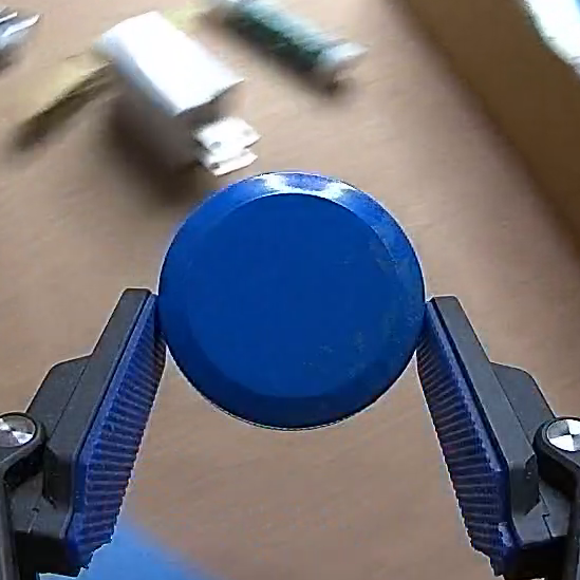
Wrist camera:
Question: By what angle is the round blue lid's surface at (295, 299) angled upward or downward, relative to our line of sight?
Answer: 9° upward.

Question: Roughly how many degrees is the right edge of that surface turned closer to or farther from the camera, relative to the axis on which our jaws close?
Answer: 1° farther from the camera.

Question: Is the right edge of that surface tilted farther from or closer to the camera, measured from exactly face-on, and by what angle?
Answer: 2° farther from the camera.

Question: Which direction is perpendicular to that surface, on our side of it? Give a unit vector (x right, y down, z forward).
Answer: (0.03, -0.17, -0.99)

